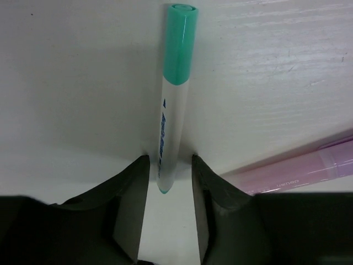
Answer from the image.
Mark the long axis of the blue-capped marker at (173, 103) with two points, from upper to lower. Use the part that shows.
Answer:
(183, 4) and (164, 193)
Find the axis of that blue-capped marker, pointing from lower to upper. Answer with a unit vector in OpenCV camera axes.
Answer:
x=0.09, y=-0.76, z=-0.65
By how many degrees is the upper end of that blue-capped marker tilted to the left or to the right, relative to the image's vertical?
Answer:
6° to the right
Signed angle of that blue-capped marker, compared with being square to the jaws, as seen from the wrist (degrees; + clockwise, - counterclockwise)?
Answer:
6
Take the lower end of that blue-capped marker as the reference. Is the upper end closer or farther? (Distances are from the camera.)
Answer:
Closer
